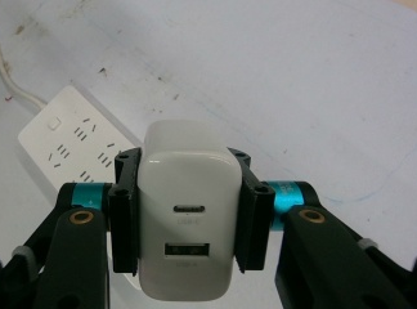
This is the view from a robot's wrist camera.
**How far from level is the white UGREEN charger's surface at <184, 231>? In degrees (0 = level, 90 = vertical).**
37 deg

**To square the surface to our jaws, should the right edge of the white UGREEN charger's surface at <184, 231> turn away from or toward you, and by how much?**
turn it away from me by 1 deg

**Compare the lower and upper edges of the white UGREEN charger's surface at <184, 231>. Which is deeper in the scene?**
lower

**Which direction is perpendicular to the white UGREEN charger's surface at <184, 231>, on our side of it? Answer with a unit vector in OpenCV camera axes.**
[0.19, 0.28, -0.94]

